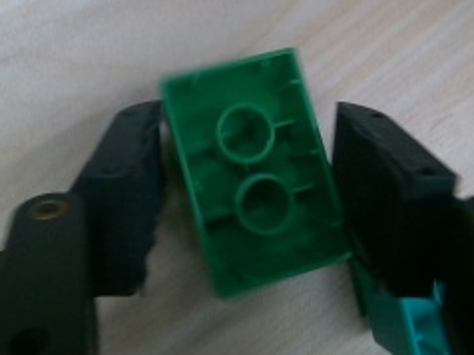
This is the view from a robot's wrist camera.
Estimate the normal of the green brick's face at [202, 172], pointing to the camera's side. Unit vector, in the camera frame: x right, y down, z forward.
x=0.09, y=-0.04, z=-1.00

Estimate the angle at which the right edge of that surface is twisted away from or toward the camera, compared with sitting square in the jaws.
away from the camera by 2 deg

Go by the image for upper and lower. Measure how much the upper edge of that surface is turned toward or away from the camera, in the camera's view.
away from the camera by 3 deg

